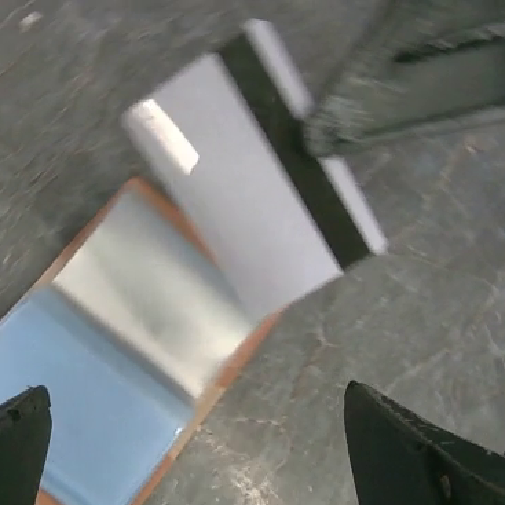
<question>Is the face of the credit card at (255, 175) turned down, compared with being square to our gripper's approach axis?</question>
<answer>No</answer>
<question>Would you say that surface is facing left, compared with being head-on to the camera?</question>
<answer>No</answer>
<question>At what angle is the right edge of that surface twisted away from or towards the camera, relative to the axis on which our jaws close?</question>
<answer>Away by 4°</answer>
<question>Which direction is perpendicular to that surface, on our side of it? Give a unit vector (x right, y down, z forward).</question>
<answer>[0.16, 0.04, -0.99]</answer>
